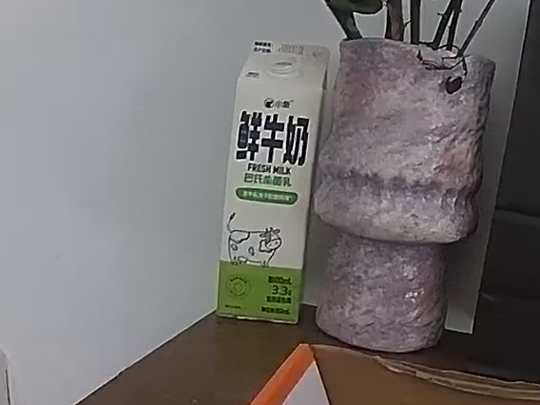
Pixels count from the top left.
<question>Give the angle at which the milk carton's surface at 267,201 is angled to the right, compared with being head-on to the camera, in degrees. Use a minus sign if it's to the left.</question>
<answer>-8</answer>
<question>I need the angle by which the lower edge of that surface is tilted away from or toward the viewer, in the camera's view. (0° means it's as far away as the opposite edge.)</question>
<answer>8° away</answer>
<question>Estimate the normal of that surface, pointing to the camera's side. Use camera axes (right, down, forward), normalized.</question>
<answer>x=-0.13, y=0.14, z=-0.98</answer>
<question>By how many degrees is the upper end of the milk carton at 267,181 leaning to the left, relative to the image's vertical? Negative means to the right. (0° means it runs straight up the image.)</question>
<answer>-5</answer>
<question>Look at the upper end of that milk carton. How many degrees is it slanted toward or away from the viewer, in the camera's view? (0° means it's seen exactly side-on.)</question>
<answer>7° toward</answer>
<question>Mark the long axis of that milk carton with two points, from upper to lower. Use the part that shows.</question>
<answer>283,42 and 258,320</answer>
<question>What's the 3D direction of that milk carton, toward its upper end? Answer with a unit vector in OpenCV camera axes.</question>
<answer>x=0.08, y=-0.99, z=-0.14</answer>
